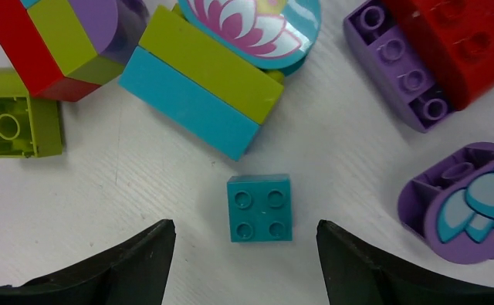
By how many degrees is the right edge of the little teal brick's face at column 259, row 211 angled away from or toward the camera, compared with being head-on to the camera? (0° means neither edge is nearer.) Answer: toward by 1°
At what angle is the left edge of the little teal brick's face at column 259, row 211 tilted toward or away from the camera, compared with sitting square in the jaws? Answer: away by 3°
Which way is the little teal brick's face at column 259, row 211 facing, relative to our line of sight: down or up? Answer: down
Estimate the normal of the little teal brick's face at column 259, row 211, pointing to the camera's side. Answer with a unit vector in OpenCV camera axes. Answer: [-0.06, 0.11, -0.99]
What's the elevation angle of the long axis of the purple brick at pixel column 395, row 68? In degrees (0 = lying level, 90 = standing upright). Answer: 1°
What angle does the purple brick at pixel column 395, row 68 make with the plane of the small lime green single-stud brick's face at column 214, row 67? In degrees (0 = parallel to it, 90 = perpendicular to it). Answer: 1°
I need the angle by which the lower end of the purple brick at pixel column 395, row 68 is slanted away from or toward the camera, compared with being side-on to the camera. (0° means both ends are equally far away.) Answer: away by 4°
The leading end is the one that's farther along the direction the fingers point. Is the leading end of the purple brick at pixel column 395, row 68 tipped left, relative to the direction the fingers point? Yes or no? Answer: yes
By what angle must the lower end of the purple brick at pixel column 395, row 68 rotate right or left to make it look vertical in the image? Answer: turn it left by 35°
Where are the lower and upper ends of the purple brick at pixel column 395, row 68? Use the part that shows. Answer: column 435, row 126 and column 354, row 10
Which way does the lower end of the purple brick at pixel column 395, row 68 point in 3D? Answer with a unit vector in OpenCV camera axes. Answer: [0.61, 0.79, 0.00]
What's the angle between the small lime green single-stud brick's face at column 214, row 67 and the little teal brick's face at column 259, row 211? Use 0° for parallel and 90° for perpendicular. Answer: 1°
